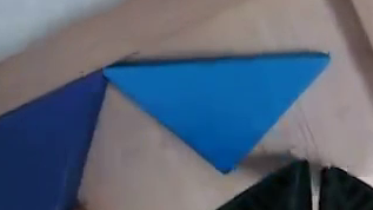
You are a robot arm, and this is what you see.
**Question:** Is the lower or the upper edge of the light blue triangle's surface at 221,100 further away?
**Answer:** Lower.

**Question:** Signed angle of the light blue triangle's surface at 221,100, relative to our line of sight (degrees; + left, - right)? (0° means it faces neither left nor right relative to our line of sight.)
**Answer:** 9

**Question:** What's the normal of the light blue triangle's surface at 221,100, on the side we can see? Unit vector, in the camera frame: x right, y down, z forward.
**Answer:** [-0.21, 0.26, -0.94]

